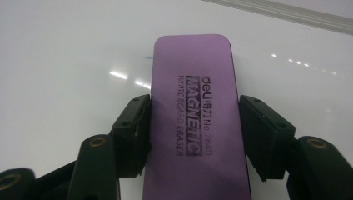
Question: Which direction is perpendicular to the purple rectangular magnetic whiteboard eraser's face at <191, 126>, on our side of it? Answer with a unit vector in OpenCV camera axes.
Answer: [-0.08, -0.37, -0.93]

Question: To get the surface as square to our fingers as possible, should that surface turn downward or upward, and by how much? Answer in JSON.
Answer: {"turn": "down", "degrees": 40}

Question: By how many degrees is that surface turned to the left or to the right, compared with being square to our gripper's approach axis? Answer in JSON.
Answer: {"direction": "left", "degrees": 6}

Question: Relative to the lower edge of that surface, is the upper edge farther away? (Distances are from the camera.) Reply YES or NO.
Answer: YES

